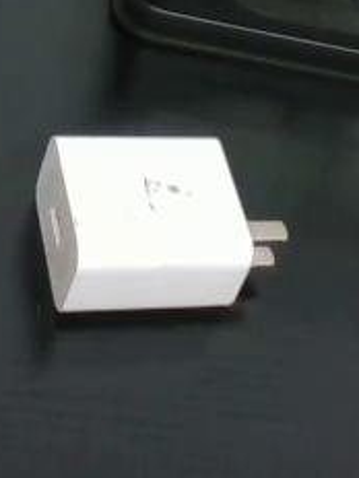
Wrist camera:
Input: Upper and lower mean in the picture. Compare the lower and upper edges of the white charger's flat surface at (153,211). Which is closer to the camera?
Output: The lower edge.
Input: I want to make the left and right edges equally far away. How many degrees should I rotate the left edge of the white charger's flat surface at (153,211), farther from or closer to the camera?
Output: Turn it 18° farther from the camera.
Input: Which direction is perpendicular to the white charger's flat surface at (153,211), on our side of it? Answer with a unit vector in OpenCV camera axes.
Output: [0.27, -0.57, -0.78]
